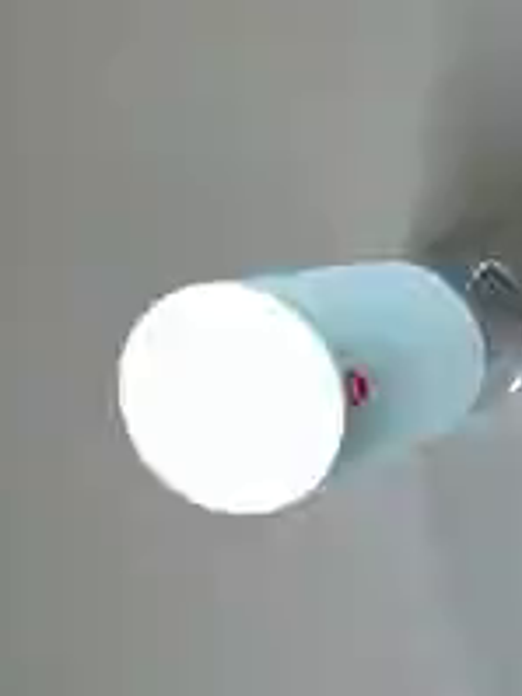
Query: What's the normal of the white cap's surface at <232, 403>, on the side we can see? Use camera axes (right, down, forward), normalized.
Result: [-0.46, 0.10, -0.88]
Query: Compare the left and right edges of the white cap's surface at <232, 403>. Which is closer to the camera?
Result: right
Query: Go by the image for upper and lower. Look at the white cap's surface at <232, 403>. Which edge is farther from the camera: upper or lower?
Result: lower
